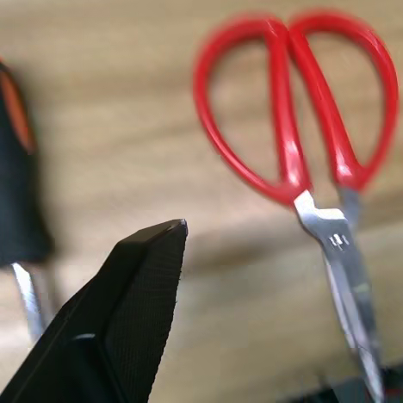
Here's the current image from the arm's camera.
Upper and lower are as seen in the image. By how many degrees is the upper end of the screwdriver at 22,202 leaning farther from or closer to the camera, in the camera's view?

7 deg farther

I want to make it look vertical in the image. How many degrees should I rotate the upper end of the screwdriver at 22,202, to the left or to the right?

turn it 7 deg right

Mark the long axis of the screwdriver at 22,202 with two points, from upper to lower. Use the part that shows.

5,59 and 38,340

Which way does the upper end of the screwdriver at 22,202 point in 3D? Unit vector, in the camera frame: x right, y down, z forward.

x=-0.14, y=-0.99, z=0.06

